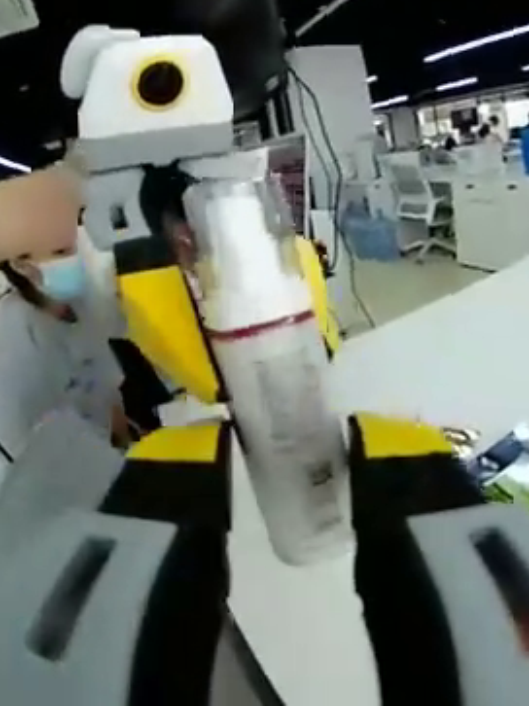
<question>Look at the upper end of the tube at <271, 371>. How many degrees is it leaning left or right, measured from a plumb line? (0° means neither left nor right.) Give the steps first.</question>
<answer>Ends: upper <227, 176>; lower <322, 560>
Axis, lower to upper (right, down, forward): (-0.22, -0.95, -0.21)
Up: (-0.19, -0.88, -0.43)
Result: 1° left</answer>
